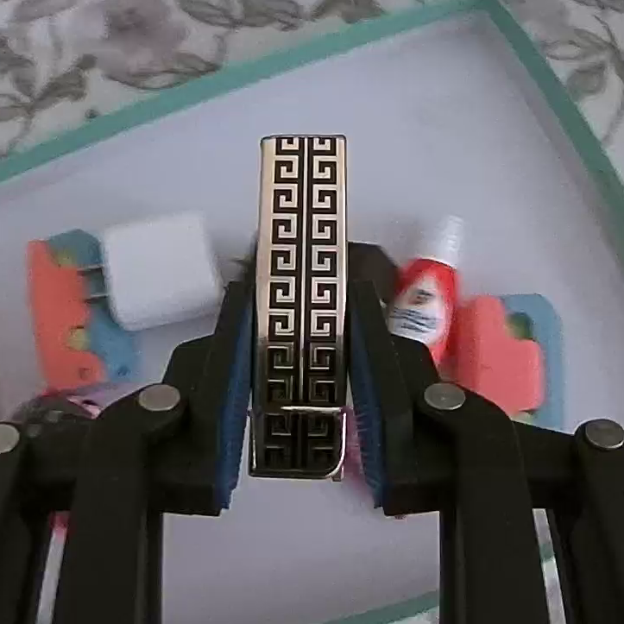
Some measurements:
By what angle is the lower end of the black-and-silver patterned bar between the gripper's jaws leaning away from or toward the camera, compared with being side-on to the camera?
3 degrees toward.
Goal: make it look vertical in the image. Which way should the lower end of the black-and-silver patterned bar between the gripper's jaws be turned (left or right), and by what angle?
0 degrees.
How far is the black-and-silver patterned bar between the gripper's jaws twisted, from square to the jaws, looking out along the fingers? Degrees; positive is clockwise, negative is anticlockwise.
0
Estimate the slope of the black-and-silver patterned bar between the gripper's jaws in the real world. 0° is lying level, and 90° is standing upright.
8 degrees.
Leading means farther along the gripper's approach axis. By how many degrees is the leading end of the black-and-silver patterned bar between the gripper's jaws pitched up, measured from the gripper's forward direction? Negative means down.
56
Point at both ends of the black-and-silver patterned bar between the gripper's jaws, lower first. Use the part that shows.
298,479 and 300,134
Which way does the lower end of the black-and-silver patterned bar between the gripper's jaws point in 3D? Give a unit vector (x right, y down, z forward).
[0.00, 1.00, -0.05]
